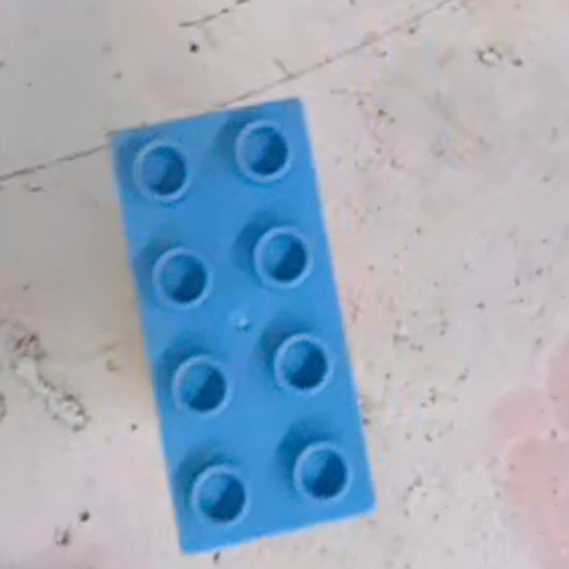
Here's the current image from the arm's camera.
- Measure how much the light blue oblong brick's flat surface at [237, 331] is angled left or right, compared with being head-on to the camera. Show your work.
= Normal (right, down, forward): [0.03, -0.04, -1.00]
Result: 0°
